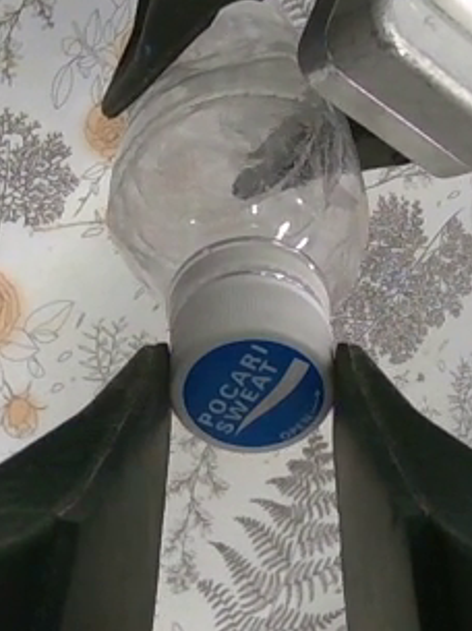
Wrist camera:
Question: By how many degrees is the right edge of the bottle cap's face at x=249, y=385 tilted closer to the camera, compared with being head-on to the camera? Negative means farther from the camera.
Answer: -5

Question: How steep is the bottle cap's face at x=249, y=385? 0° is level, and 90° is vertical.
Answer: 27 deg

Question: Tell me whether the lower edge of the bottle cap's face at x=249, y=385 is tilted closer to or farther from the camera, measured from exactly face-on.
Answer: farther

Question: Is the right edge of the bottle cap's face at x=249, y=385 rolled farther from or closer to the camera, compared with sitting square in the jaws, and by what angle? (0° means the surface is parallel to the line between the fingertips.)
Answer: farther by 5 deg

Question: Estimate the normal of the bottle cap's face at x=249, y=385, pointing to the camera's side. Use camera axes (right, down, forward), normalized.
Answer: [0.05, 0.51, -0.86]

